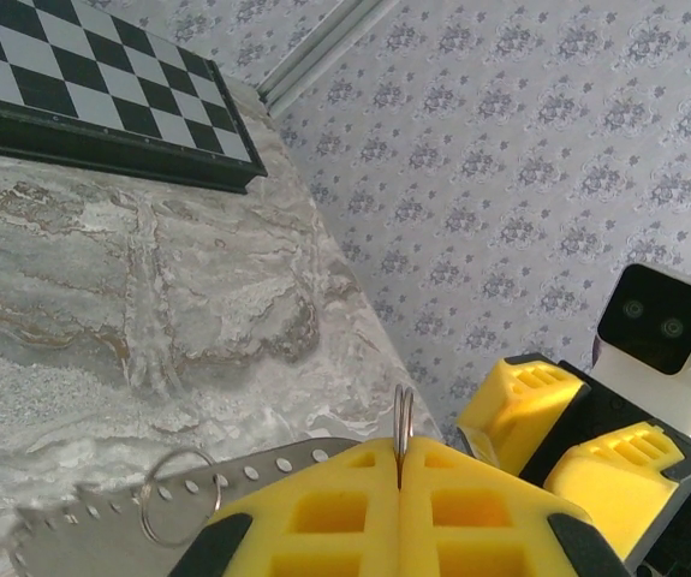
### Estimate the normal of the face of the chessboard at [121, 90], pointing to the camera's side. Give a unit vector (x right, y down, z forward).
(0.73, -0.47, -0.50)

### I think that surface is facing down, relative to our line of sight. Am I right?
No

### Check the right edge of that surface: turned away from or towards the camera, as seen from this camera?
Away

